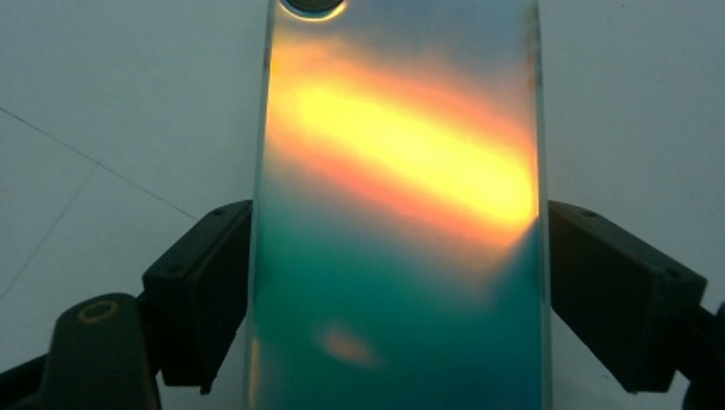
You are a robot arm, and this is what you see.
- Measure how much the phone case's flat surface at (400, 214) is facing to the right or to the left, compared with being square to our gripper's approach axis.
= 1 degree right
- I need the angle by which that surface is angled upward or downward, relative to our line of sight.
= 5 degrees up
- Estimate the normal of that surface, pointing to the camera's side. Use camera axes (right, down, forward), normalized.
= [0.02, -0.12, -0.99]
